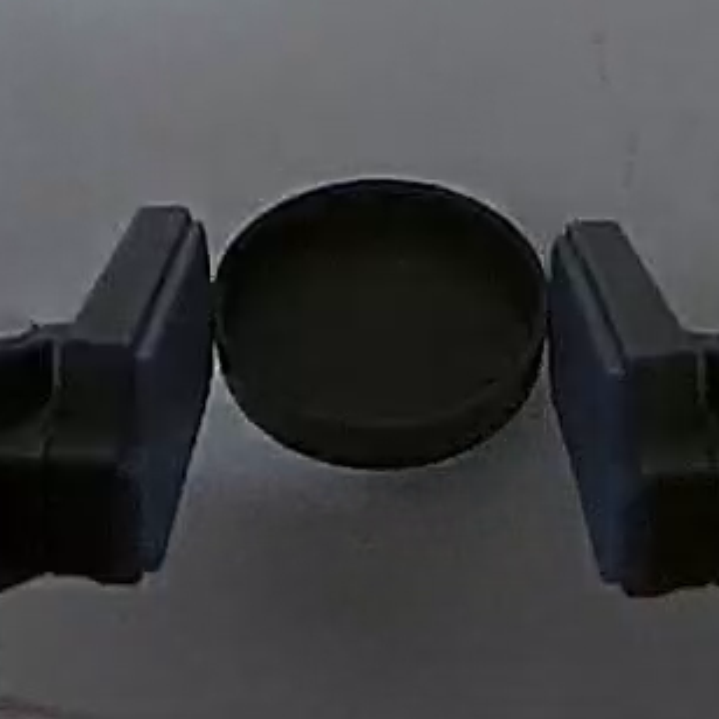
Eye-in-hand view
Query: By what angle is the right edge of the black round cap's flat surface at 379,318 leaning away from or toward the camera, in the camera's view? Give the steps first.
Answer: Normal (right, down, forward): (0.06, 0.12, -0.99)
Result: Away by 4 deg
